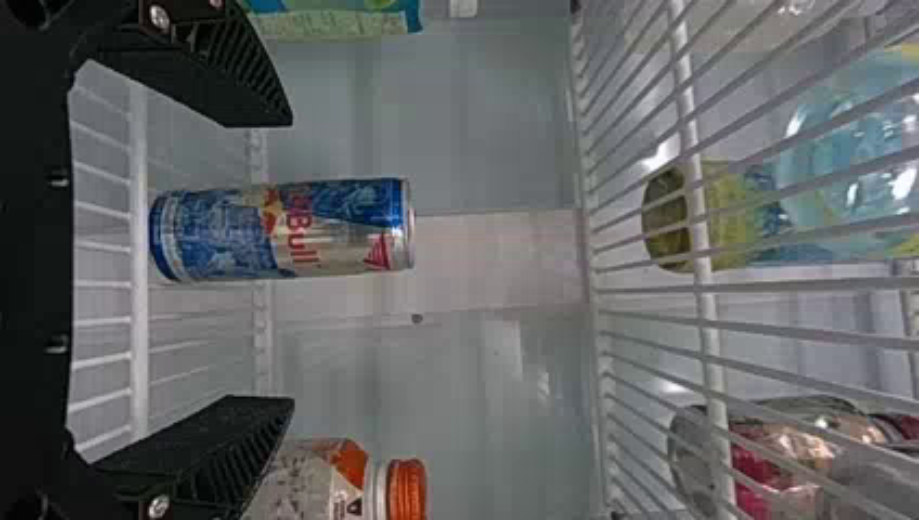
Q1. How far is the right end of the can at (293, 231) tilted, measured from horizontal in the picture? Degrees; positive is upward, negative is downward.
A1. 1

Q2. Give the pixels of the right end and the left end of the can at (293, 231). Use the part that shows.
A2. (413, 229) and (150, 232)

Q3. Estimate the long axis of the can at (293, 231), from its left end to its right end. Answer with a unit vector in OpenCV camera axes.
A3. x=1.00, y=-0.01, z=0.02

